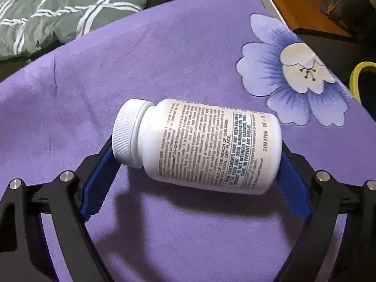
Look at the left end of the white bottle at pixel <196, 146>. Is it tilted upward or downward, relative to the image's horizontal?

up

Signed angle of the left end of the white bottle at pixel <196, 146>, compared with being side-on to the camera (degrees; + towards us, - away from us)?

-3

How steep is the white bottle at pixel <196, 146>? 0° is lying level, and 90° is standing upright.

1 deg

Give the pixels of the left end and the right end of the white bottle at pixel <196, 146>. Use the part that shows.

<114, 124> and <280, 161>

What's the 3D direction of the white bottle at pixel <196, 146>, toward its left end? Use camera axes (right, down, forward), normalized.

(-0.97, -0.22, 0.09)

